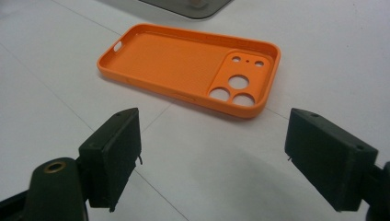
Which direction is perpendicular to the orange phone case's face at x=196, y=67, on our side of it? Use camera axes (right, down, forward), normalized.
x=-0.12, y=-0.56, z=-0.82

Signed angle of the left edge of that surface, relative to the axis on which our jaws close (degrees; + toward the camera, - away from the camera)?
-7

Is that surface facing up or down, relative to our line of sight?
up

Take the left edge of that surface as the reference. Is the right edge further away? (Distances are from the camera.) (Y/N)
N

